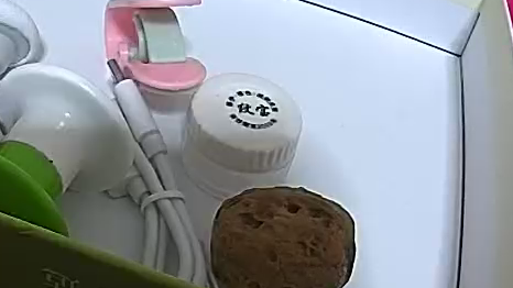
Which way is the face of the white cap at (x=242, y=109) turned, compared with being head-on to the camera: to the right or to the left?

right

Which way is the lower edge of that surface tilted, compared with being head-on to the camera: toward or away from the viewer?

toward

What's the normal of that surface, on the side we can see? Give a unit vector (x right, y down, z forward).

(0.21, -0.64, -0.74)

